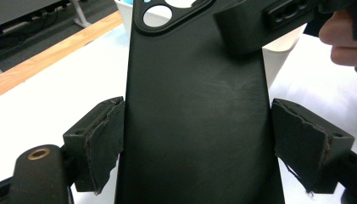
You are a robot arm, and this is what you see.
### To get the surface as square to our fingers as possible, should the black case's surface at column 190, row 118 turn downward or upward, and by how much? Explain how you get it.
Normal (right, down, forward): x=-0.03, y=-0.27, z=-0.96
Fingers: x=0.01, y=-0.30, z=0.95
Result: turn it downward by 33 degrees

